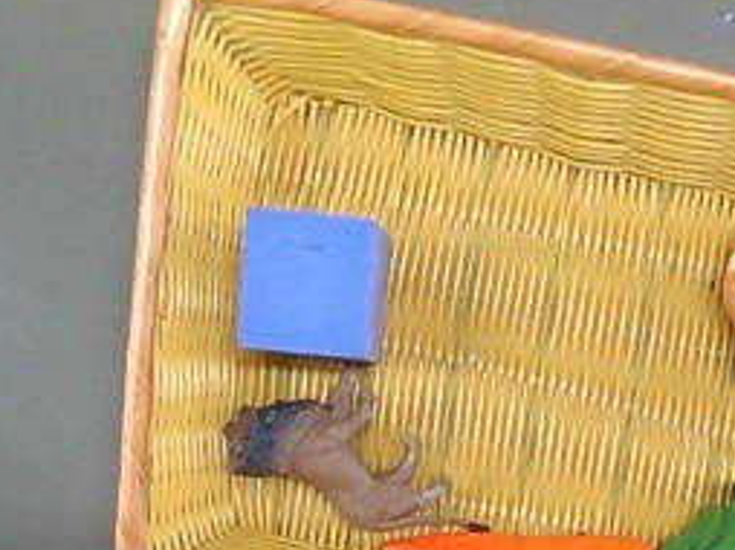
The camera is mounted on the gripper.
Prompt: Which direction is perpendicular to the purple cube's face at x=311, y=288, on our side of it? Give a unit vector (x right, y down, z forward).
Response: x=-0.13, y=-0.13, z=-0.98

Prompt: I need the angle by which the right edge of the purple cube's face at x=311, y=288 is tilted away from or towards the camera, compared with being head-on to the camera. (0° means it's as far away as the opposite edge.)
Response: Towards by 10 degrees

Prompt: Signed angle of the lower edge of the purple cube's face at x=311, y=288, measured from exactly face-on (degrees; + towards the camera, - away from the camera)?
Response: 7

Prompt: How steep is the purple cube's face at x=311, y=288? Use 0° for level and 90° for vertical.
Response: 4 degrees

